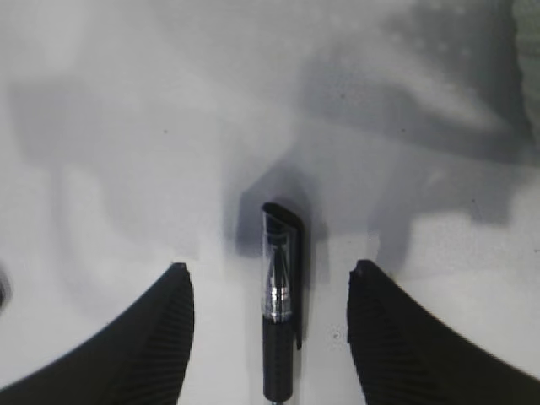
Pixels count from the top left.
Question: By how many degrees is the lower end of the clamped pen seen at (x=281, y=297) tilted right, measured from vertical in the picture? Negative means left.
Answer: -2

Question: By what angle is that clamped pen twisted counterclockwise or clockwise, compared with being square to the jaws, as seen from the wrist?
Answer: Clockwise by 1 degree

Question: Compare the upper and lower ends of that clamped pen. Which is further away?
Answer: Lower

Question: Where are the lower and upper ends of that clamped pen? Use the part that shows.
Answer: (x=278, y=403) and (x=284, y=204)

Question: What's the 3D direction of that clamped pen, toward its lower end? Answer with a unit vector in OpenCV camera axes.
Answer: [-0.02, 0.96, 0.28]

